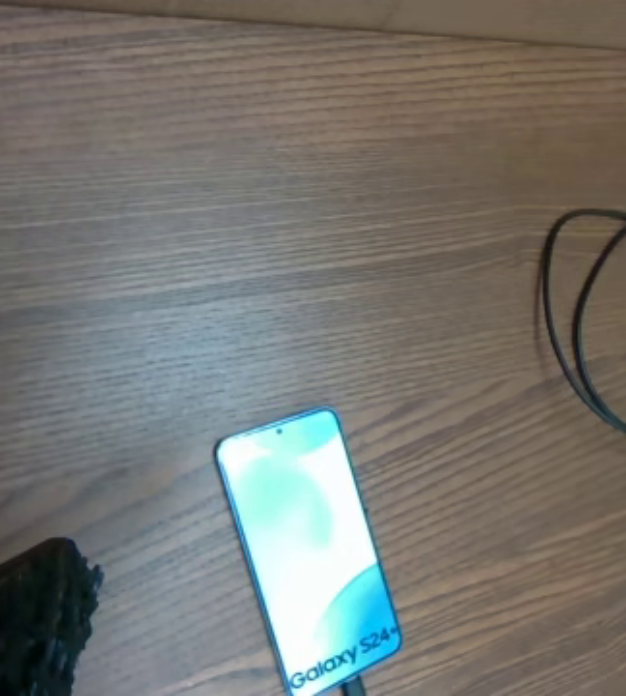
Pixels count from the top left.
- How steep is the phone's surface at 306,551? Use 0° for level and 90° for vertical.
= 2 degrees
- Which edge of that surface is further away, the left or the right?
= The right edge
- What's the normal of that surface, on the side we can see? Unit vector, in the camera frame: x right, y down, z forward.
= x=0.31, y=-0.10, z=-0.95
